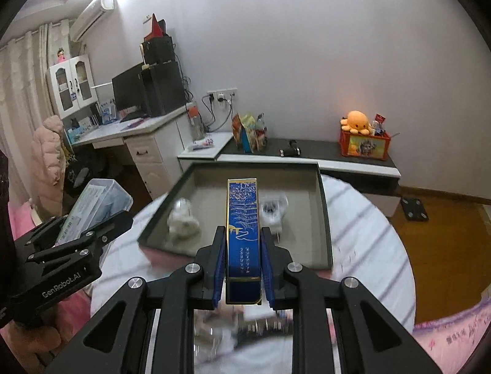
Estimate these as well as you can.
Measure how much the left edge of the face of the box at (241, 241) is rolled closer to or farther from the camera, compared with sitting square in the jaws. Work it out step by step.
Normal (right, down, forward): [0.06, -0.59, -0.81]
Line between the fingertips: [1.00, 0.00, 0.02]
Result: 2 deg closer.
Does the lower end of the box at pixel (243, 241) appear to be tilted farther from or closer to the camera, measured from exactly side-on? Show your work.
Ends: lower (243, 304); upper (243, 178)
Axis, upper to lower (right, down, forward): [0.01, 0.82, -0.57]
Result: Closer.
